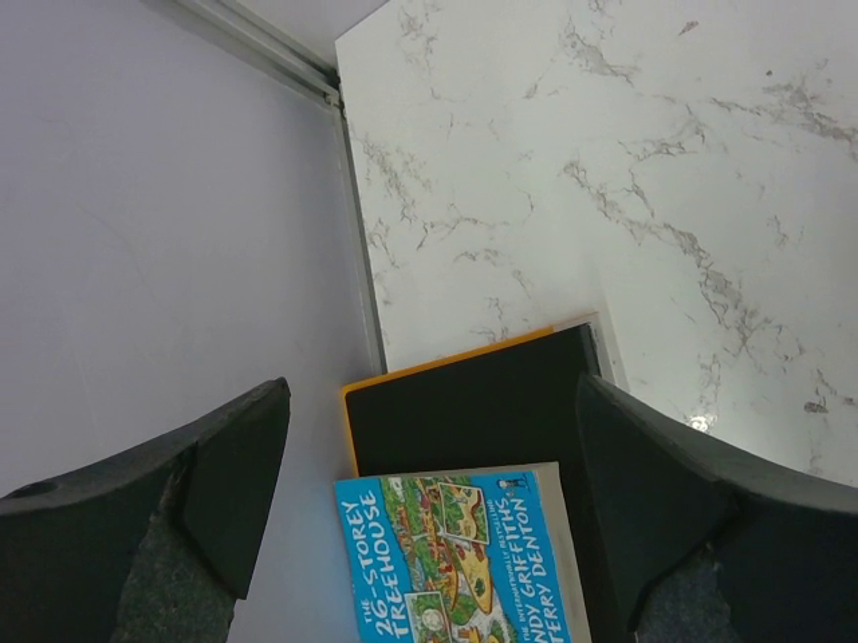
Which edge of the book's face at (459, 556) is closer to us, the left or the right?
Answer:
Right.
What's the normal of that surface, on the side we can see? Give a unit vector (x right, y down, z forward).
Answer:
[-0.67, 0.01, -0.74]
